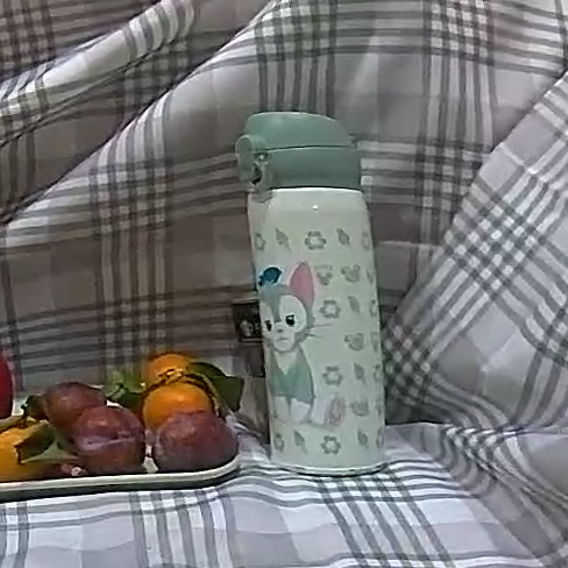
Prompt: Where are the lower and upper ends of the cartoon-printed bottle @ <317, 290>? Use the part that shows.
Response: <329, 474> and <292, 110>

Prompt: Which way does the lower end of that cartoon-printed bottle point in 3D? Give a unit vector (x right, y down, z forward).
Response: [0.06, 1.00, 0.01]

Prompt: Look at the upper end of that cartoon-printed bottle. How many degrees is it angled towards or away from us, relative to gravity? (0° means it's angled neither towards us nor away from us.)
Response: away from us by 13°

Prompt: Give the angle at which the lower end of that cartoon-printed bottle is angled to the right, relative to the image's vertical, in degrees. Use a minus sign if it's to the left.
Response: 6

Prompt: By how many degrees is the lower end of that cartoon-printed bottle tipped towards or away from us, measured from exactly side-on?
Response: away from us by 1°

